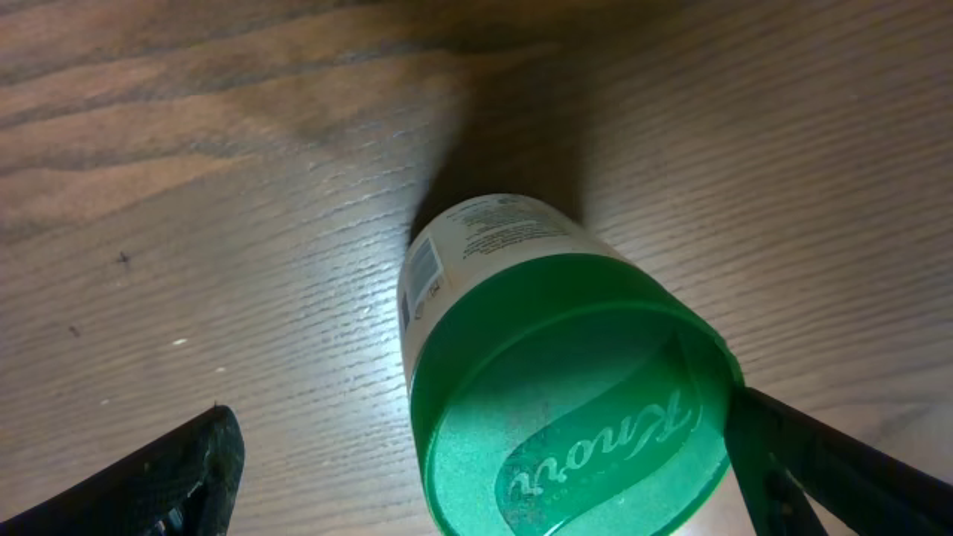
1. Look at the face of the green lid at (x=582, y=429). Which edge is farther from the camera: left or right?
Right.
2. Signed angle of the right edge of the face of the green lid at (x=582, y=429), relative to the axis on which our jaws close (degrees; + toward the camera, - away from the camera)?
-10
